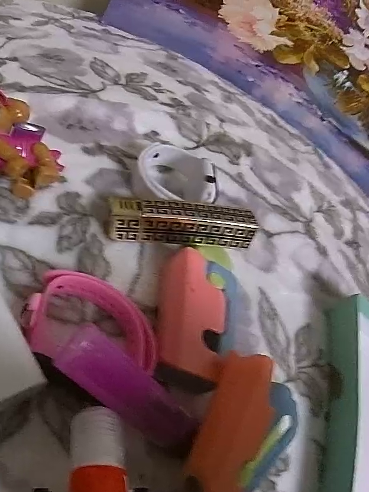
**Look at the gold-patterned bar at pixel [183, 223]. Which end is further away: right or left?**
right

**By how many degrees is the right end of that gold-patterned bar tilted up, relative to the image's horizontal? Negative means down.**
-4

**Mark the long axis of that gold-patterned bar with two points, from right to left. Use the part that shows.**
[258, 231] and [107, 221]

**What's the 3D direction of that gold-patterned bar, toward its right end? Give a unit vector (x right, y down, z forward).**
x=0.96, y=0.03, z=0.28

